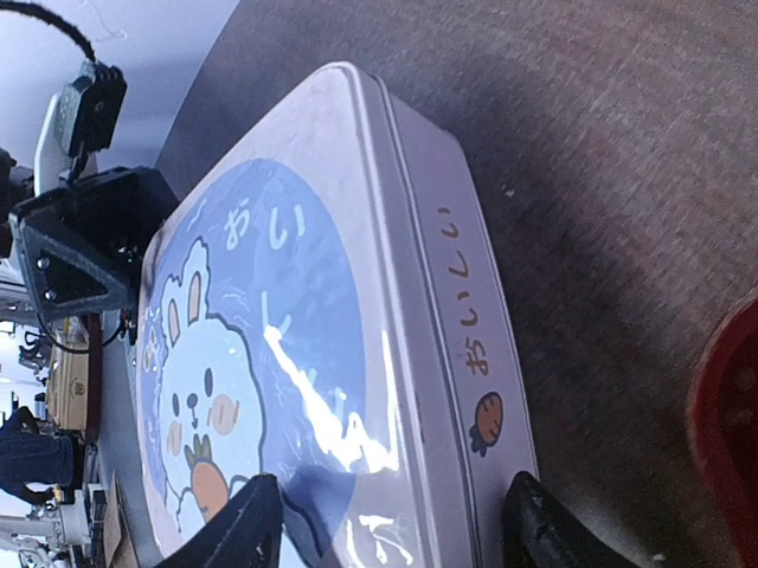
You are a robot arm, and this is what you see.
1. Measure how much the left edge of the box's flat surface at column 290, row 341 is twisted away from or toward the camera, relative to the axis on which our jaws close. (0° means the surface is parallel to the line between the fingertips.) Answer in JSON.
{"direction": "away", "degrees": 38}
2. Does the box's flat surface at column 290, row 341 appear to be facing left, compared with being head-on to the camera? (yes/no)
yes
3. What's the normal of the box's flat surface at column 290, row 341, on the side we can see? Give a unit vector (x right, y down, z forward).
(-0.64, -0.17, -0.75)
